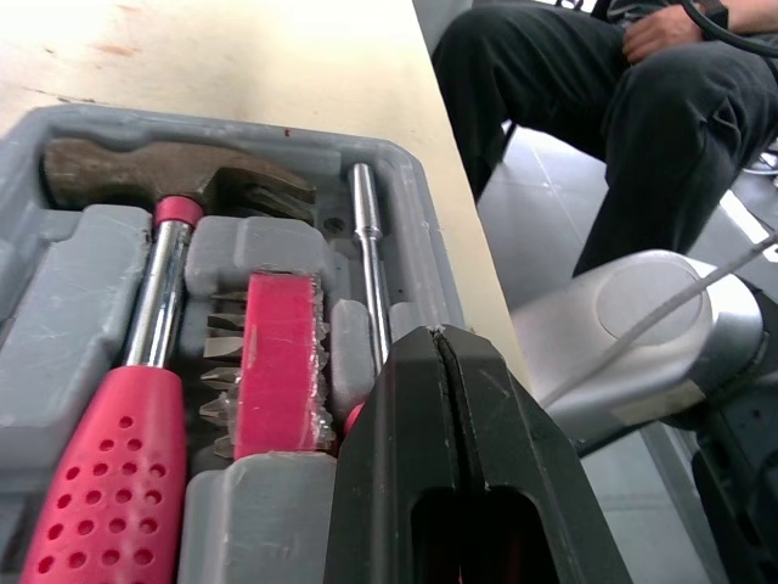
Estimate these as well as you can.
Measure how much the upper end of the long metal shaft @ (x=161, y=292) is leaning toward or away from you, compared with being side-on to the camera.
away by 36 degrees
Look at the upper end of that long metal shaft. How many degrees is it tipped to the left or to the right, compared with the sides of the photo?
right by 12 degrees
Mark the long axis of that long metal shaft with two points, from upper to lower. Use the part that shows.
(x=176, y=220) and (x=145, y=367)
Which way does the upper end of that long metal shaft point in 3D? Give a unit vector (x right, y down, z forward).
x=-0.11, y=-0.80, z=0.59
